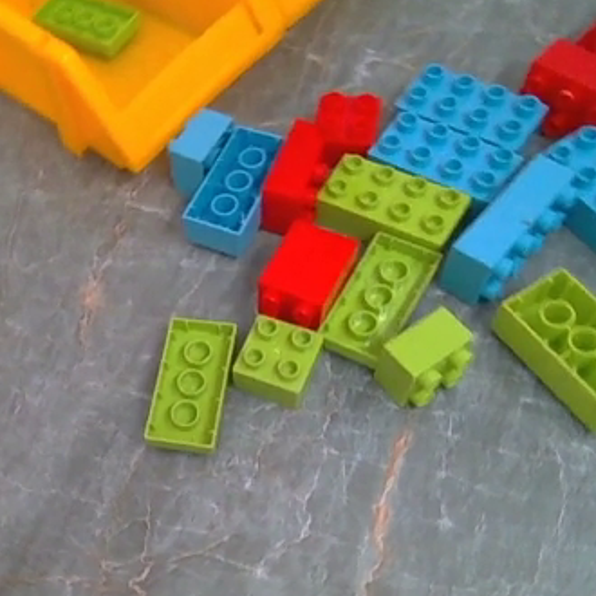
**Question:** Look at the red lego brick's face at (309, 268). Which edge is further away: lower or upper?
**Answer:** upper

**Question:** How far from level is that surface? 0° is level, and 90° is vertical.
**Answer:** 2 deg

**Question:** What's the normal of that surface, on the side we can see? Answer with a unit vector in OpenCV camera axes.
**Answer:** x=0.05, y=-0.52, z=-0.85

